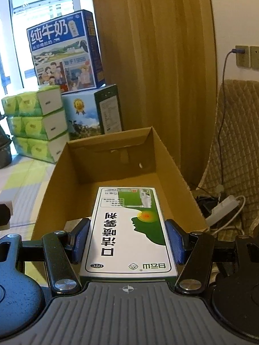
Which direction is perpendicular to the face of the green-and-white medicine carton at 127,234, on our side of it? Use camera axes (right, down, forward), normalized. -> [0.01, -0.87, -0.49]
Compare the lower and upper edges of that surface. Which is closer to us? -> the lower edge
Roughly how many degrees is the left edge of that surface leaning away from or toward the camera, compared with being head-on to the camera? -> 0 degrees
